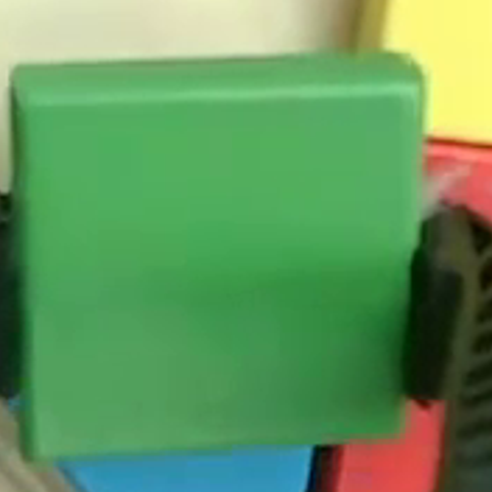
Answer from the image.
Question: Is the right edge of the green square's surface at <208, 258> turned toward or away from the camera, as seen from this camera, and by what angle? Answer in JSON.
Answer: {"direction": "away", "degrees": 4}

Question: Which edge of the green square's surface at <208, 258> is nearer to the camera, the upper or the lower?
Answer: Upper.

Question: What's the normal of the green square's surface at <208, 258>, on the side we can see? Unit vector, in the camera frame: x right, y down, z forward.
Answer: (0.10, 0.41, -0.91)

